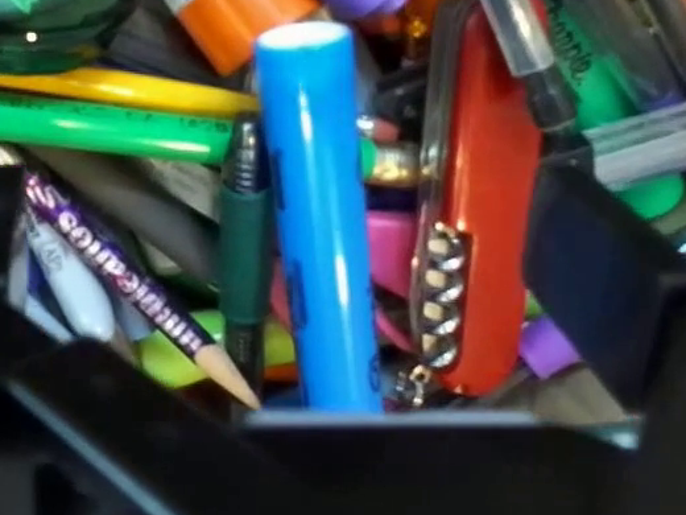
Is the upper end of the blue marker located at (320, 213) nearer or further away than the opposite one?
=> Nearer.
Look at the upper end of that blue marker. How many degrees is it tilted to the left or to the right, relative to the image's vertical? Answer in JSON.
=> {"direction": "left", "degrees": 7}
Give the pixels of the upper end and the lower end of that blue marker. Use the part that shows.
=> (296, 23) and (345, 414)
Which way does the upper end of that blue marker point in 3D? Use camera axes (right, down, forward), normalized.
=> x=-0.09, y=-0.88, z=-0.46
